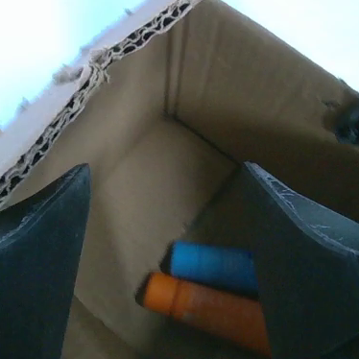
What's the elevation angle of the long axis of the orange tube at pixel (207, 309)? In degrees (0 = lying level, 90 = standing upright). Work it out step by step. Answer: Ends: right (273, 333); left (145, 286)
Axis, left to right (right, down, forward): x=0.95, y=0.29, z=-0.11
Up: x=0.02, y=-0.19, z=-0.98
Result: 4°
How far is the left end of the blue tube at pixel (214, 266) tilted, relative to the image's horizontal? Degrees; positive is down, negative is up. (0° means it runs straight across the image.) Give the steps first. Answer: Ends: left (170, 257); right (259, 276)
Result: -12
